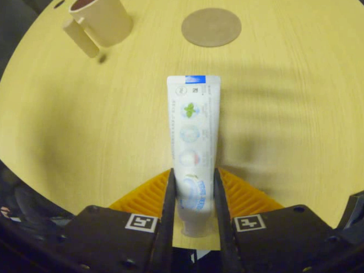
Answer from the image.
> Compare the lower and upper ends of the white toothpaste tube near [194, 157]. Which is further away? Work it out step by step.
Ends: upper [194, 75]; lower [195, 236]
Axis, lower to upper (right, down, forward): (-0.01, -0.97, -0.23)
Result: the lower end
